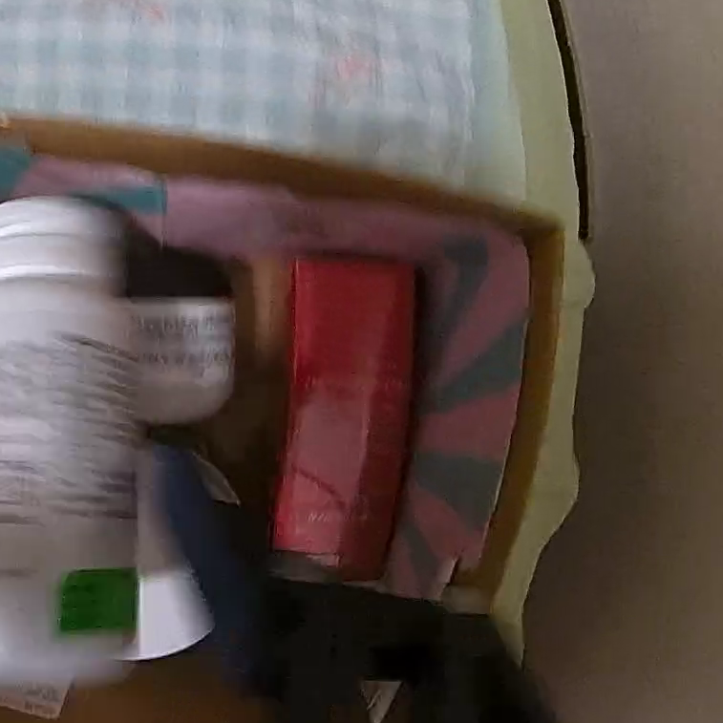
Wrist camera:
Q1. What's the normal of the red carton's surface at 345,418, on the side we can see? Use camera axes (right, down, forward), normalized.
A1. x=0.35, y=0.10, z=-0.93

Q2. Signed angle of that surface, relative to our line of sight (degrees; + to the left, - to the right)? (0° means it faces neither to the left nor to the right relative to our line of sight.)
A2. -19

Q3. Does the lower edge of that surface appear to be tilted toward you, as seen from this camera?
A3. no

